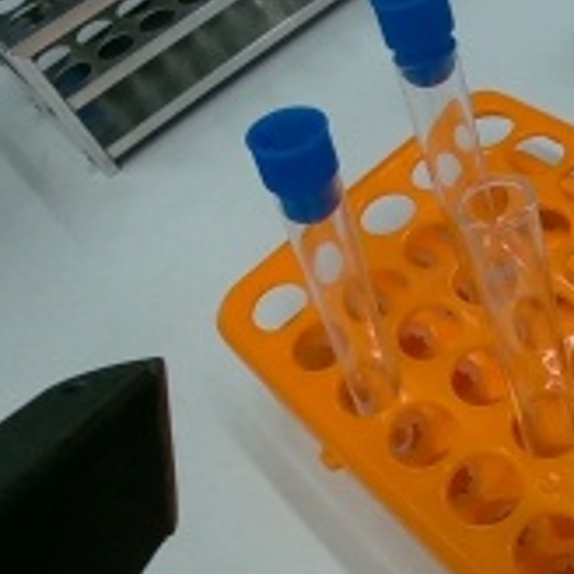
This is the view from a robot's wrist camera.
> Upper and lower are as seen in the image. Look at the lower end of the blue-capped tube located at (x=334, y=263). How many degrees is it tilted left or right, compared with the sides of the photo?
19 degrees right.
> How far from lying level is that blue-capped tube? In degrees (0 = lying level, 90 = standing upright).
81 degrees.
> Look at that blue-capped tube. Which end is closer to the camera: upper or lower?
Upper.
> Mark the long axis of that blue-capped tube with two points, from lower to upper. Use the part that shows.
(x=383, y=411) and (x=282, y=109)
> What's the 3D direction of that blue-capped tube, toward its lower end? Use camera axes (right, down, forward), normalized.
(0.28, 0.69, 0.67)
